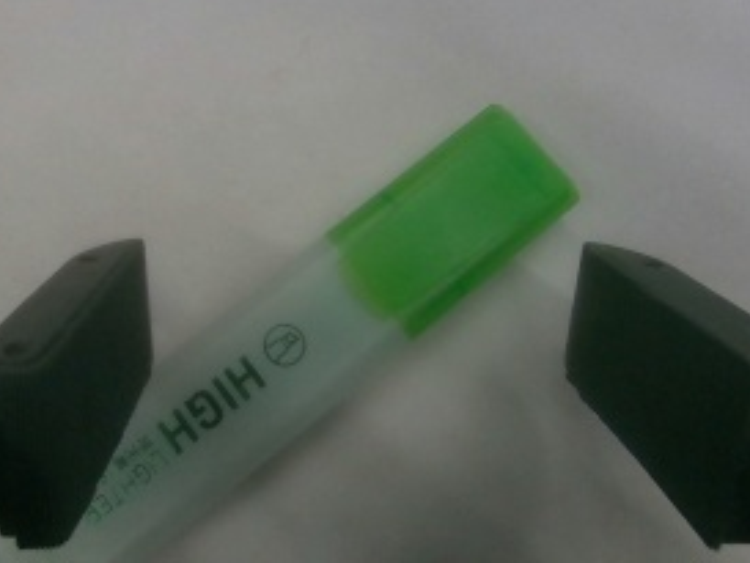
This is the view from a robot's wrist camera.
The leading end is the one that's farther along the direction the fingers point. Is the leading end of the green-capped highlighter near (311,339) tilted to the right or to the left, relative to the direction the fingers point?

Right.

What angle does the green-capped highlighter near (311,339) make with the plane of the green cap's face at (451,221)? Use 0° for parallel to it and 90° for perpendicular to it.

1°.

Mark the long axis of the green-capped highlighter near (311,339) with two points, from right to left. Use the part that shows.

(536,145) and (62,552)

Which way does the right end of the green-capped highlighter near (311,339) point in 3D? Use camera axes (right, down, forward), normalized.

x=0.75, y=-0.65, z=0.11

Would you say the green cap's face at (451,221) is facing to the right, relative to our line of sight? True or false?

True.

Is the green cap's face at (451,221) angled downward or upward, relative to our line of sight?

Up.

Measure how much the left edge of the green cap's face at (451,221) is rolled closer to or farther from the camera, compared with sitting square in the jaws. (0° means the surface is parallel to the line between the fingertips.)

Farther by 2°.

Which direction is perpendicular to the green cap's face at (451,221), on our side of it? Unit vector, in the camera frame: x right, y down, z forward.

x=0.09, y=-0.09, z=-0.99

